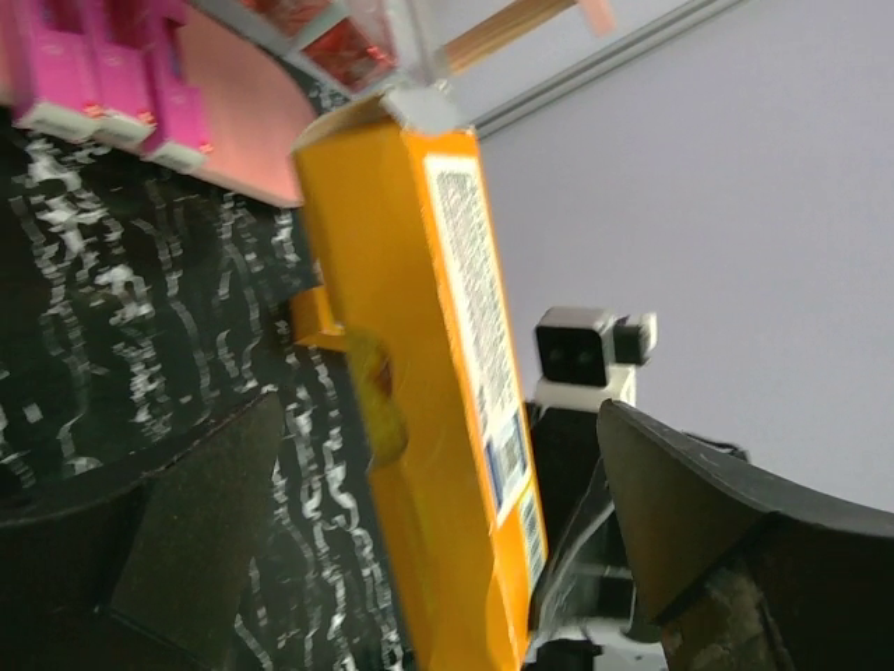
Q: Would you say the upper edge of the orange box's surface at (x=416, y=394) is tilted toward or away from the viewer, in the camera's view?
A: toward
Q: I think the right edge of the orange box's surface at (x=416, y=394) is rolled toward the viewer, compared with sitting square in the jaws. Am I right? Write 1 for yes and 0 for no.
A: 1
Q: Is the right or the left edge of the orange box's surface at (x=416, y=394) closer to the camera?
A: right
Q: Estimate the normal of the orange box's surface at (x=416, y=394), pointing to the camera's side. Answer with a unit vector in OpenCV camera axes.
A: x=-0.22, y=0.24, z=-0.95
